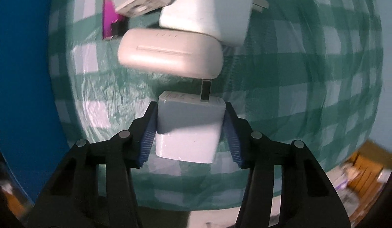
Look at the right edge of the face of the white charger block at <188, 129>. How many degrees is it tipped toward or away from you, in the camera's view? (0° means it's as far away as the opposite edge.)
4° toward me
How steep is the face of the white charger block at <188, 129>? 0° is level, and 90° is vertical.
2°
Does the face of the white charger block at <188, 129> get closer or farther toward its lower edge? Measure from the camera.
farther
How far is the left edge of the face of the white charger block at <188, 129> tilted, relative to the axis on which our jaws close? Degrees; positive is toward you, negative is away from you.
-3
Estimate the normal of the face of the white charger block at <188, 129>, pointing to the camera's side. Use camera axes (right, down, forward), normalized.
x=-0.01, y=0.37, z=-0.93
